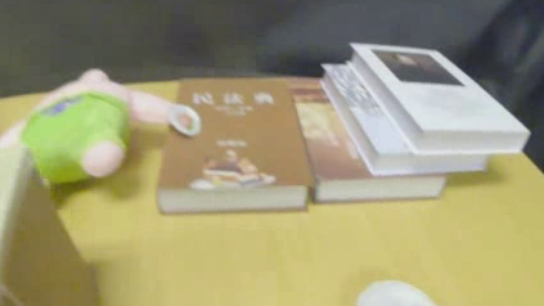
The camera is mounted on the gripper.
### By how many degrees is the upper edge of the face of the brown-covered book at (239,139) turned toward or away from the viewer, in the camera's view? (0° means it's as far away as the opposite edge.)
away by 56°

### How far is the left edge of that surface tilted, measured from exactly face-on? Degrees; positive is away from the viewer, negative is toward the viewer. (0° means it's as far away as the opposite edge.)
-3

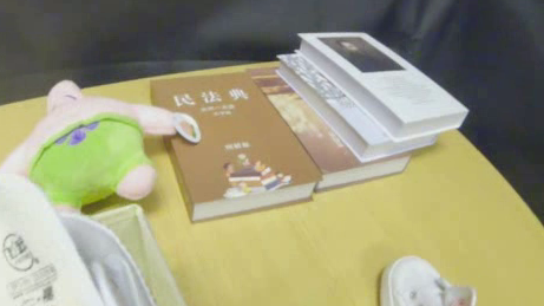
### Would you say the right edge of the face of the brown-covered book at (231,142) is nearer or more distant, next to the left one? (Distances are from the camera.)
more distant

